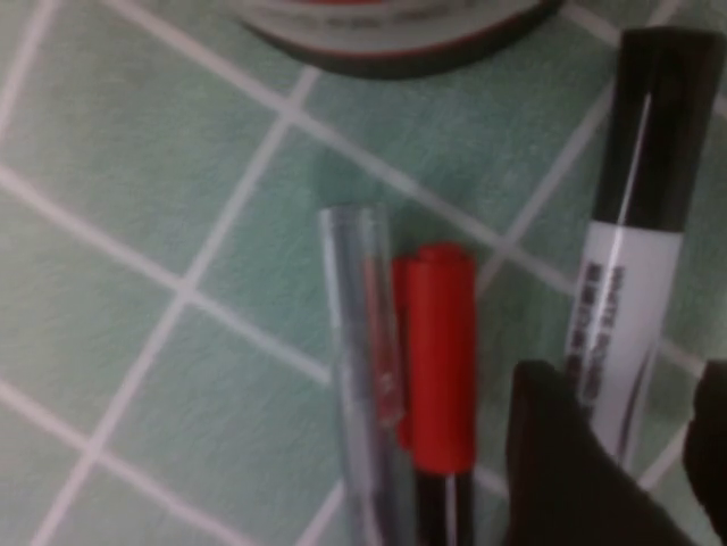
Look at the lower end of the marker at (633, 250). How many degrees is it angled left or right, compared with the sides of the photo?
Left by 12°
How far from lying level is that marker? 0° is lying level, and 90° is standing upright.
2°
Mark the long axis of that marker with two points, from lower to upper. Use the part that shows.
(591, 458) and (679, 28)
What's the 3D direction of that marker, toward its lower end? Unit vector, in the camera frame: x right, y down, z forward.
(-0.12, 0.97, 0.20)
